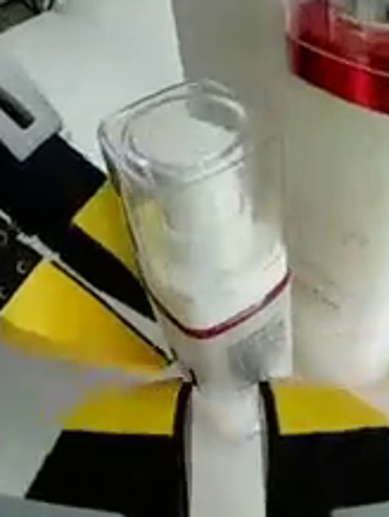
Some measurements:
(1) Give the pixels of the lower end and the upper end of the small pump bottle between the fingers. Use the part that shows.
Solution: (248,434) and (170,85)
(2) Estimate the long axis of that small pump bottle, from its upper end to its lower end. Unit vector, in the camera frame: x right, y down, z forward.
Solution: (0.16, 0.68, 0.72)
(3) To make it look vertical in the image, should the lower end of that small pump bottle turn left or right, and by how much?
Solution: turn it left by 13°
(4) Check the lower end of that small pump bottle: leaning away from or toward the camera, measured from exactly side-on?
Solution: away
